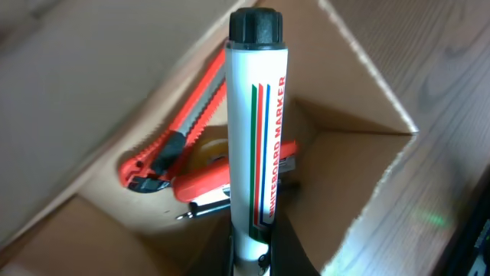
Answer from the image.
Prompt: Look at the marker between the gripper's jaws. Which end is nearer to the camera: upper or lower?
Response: Upper

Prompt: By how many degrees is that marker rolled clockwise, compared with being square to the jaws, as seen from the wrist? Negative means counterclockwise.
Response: 1

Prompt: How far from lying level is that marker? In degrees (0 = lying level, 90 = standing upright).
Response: 18°

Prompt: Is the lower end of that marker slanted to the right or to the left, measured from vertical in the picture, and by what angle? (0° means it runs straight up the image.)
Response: 3° left

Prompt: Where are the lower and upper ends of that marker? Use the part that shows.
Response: <248, 275> and <261, 8>

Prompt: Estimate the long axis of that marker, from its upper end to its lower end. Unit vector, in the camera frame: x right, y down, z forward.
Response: x=-0.03, y=0.92, z=0.39

